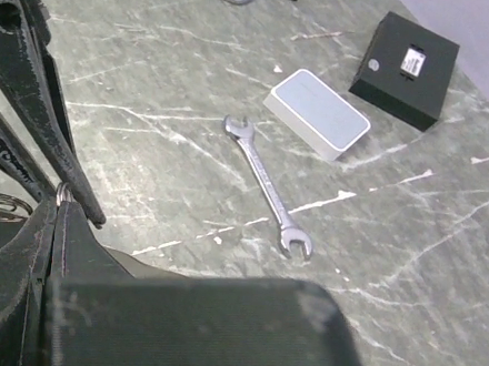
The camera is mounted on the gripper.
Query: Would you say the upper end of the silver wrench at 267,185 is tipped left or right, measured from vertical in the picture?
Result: Left
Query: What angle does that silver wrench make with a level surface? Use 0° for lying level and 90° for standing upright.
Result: 1°
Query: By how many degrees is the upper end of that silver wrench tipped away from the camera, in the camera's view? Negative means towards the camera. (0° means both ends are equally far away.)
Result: 19
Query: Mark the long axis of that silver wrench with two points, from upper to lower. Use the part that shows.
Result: 232,114 and 303,261
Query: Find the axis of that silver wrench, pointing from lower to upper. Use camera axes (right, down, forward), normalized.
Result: (-0.37, -0.86, 0.34)
